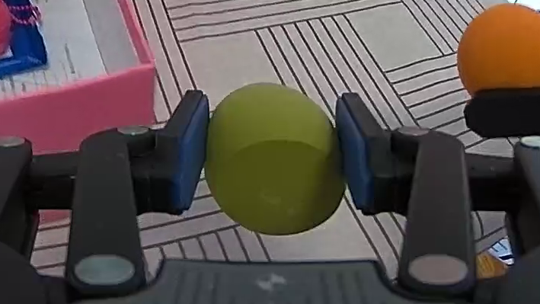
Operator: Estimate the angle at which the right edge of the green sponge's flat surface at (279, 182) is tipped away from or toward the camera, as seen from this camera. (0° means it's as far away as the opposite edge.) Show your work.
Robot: Normal (right, down, forward): [-0.03, 0.47, -0.88]
Result: Toward the camera by 1 deg.
